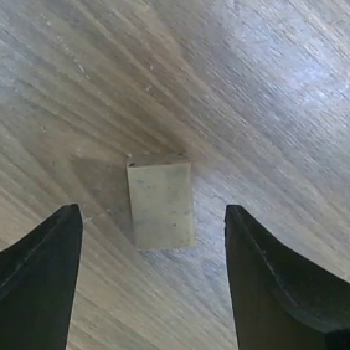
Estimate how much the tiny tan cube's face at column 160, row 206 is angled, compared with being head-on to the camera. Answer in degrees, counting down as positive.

24

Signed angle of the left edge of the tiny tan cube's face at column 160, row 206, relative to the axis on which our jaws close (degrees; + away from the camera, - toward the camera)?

-1

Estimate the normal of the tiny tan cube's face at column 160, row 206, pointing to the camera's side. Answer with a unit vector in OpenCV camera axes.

x=0.03, y=0.34, z=-0.94

